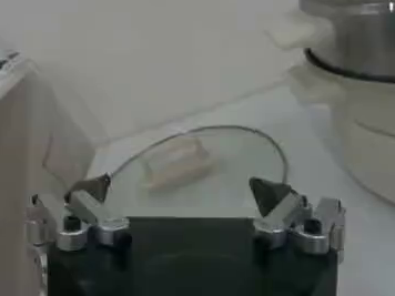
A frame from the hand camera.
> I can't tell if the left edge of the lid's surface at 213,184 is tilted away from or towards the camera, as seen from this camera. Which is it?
away from the camera
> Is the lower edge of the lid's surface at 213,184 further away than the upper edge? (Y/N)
N
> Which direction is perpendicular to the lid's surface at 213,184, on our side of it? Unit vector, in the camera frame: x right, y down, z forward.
(-0.33, -0.79, -0.51)
